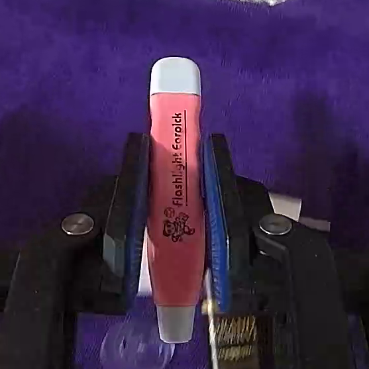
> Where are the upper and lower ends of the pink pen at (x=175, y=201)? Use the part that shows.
(x=175, y=57) and (x=175, y=342)
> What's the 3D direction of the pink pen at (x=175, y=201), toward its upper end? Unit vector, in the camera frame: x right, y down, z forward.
x=-0.01, y=-0.99, z=0.15
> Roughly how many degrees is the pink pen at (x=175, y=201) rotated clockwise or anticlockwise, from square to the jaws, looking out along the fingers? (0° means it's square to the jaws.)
0°
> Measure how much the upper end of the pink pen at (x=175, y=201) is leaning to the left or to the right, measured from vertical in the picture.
0°
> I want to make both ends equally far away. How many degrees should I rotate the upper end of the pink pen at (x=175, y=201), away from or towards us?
turn it towards us by 7°
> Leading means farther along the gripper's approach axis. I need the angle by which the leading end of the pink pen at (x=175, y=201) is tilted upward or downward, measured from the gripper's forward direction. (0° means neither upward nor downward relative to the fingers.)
up by 47°
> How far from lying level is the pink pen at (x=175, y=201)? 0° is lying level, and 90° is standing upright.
7°
